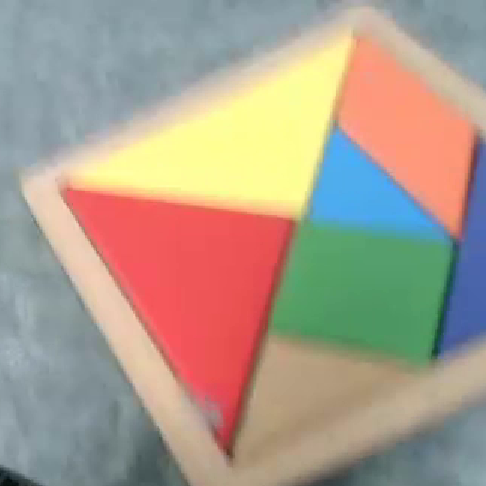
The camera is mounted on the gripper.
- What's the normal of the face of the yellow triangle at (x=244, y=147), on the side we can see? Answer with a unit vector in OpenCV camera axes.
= [-0.01, -0.58, -0.82]
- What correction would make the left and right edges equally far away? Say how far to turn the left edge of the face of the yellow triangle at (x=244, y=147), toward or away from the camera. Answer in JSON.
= {"turn": "toward", "degrees": 2}
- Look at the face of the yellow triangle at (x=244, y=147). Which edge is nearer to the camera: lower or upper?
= Lower.
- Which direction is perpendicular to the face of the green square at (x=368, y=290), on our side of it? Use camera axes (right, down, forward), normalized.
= [0.00, -0.56, -0.83]
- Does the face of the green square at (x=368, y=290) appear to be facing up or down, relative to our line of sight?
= Up.
